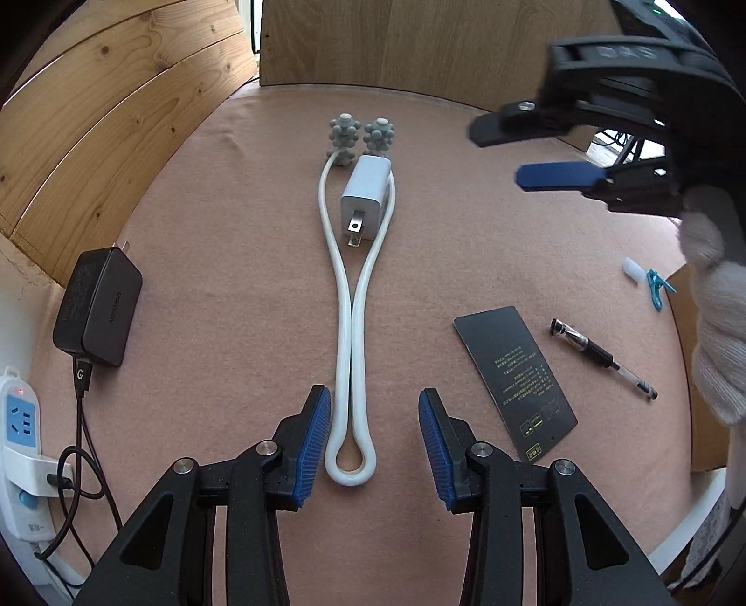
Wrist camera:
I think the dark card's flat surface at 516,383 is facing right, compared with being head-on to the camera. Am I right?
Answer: Yes.
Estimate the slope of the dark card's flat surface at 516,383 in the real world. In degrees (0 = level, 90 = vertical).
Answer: 1 degree.
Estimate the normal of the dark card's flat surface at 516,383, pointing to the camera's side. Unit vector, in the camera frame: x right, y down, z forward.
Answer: (0.13, -0.47, -0.87)
